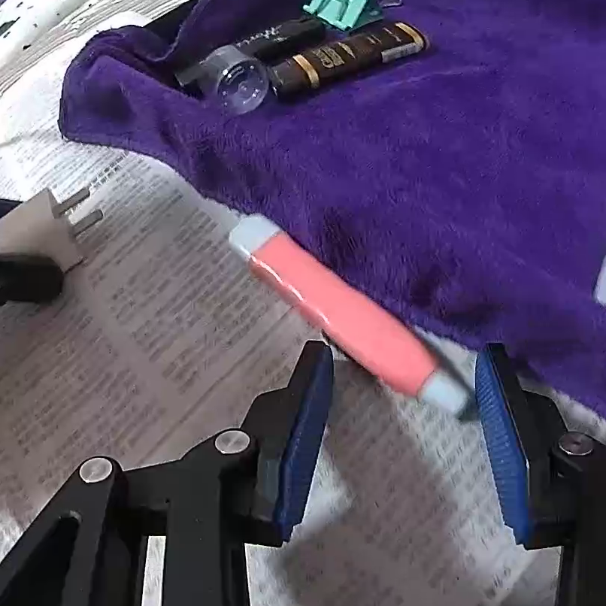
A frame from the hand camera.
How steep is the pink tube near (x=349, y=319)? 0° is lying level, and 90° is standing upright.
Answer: 2°
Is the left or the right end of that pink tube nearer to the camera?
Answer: The right end
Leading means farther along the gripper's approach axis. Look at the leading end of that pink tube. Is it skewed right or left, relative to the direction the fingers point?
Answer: Left
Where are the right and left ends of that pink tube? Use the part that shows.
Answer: (x=463, y=411) and (x=239, y=222)
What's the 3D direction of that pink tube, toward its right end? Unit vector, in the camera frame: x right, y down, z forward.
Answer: x=0.67, y=0.60, z=-0.44
